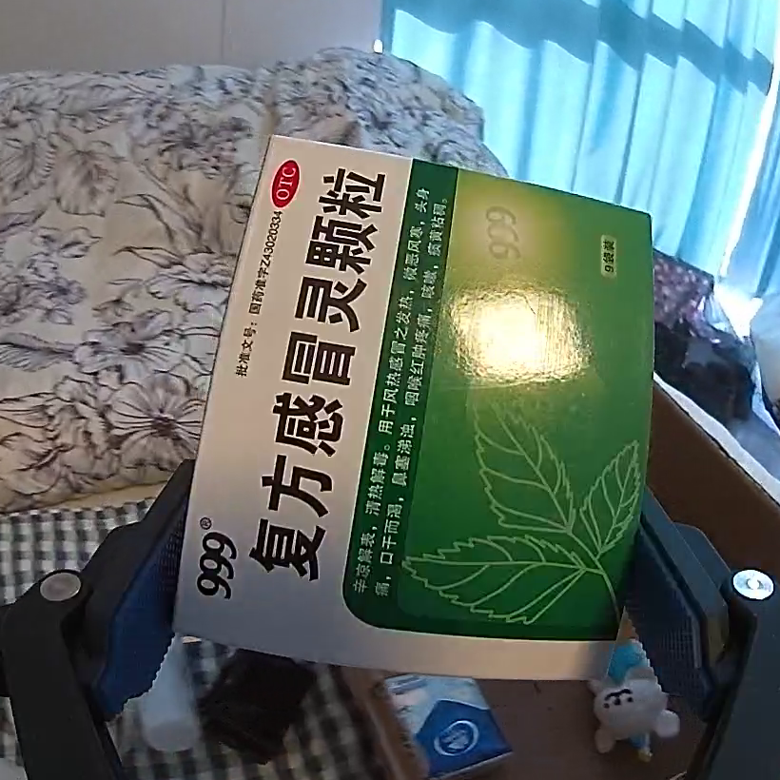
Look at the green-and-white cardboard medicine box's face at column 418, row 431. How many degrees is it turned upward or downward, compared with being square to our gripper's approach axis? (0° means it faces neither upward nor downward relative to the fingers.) up by 31°
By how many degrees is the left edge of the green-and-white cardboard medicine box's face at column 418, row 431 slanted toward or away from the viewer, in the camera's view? toward by 6°
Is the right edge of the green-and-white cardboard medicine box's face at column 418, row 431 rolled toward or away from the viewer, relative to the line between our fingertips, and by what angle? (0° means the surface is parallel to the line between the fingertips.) away by 3°
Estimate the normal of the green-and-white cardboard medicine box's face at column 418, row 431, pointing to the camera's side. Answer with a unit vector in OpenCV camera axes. x=0.05, y=-0.14, z=-0.99
